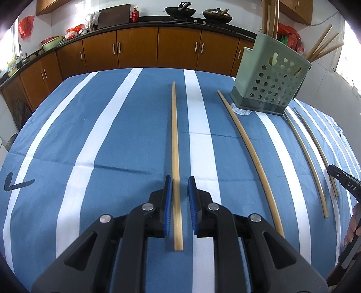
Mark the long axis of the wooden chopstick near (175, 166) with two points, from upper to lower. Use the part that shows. (173, 81) and (178, 250)
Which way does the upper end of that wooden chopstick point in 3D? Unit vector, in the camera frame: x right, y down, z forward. x=-0.05, y=-0.79, z=0.62
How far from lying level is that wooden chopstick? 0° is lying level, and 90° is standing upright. 0 degrees
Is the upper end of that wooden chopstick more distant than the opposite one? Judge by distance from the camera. yes
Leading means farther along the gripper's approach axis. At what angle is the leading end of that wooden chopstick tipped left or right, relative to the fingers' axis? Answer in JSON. {"direction": "left", "degrees": 3}
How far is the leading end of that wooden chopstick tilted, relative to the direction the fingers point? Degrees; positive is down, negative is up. -37
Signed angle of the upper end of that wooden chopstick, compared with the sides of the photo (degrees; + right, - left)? -2
